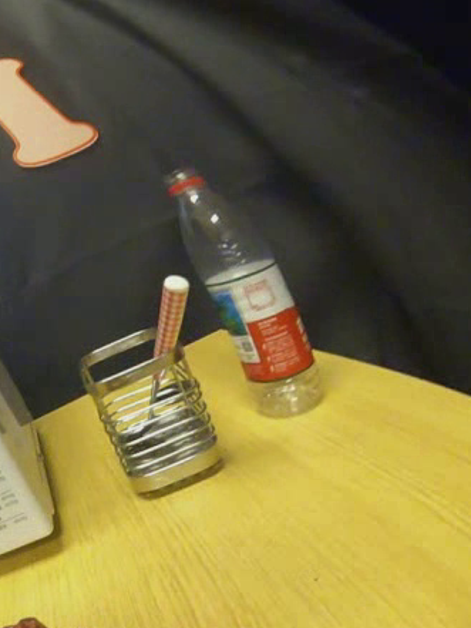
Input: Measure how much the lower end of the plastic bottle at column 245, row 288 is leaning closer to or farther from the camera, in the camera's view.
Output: 5° farther from the camera
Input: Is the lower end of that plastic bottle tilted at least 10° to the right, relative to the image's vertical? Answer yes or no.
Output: Yes
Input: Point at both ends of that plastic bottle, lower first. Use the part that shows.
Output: column 295, row 414 and column 174, row 170
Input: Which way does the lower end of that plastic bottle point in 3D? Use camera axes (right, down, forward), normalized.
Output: x=0.36, y=0.92, z=0.13
